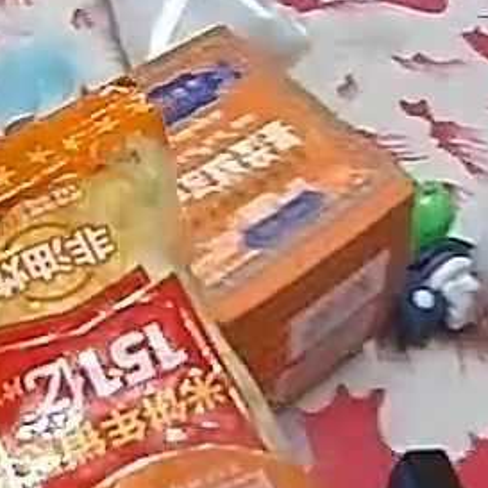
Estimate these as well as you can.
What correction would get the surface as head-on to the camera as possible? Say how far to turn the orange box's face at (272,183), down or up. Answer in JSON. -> {"turn": "down", "degrees": 39}
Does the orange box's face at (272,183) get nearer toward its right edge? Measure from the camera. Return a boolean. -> false
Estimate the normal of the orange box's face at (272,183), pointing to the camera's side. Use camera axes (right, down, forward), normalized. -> [0.13, -0.58, -0.80]
